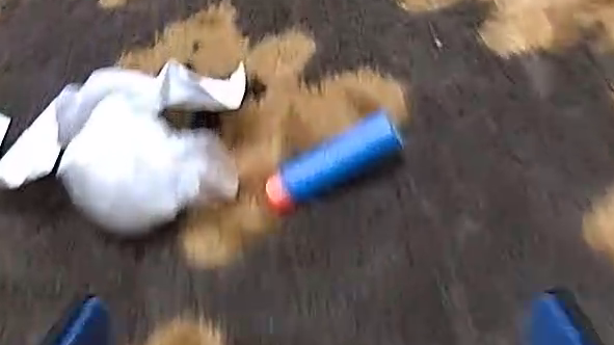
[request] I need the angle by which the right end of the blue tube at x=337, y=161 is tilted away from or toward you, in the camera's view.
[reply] toward me by 9 degrees
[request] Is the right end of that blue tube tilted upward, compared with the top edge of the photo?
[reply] yes
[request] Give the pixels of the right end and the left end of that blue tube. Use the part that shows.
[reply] x=396, y=128 and x=279, y=194
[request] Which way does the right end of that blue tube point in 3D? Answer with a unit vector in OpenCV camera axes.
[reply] (0.86, -0.48, -0.20)
